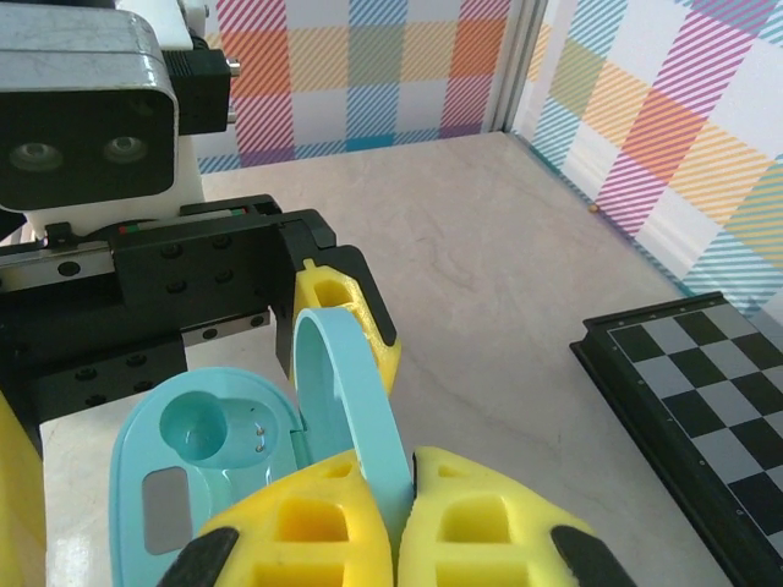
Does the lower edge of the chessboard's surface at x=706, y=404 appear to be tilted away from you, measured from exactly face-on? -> no
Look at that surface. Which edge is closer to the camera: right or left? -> left
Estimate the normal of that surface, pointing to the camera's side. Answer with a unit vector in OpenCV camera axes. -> [0.08, -0.68, -0.73]
